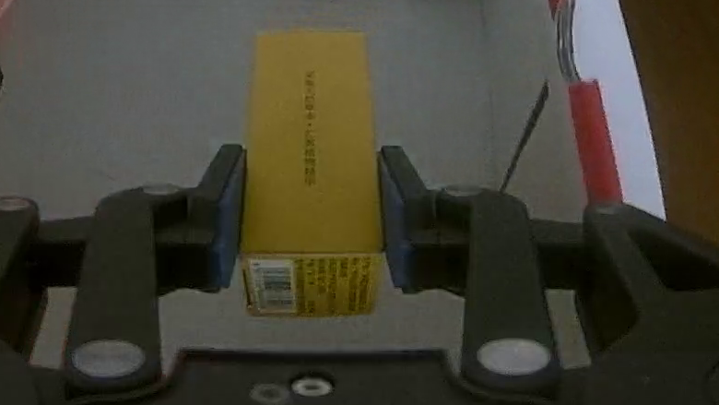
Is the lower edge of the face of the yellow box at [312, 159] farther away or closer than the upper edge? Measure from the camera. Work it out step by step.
Normal (right, down, forward): (0.04, -0.54, -0.84)
Result: Closer.
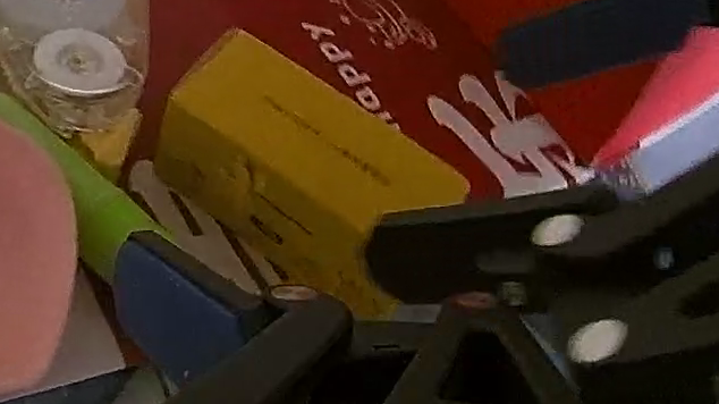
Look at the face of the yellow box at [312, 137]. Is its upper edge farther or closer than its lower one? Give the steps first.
Normal (right, down, forward): (0.31, -0.51, -0.80)
Result: Farther.
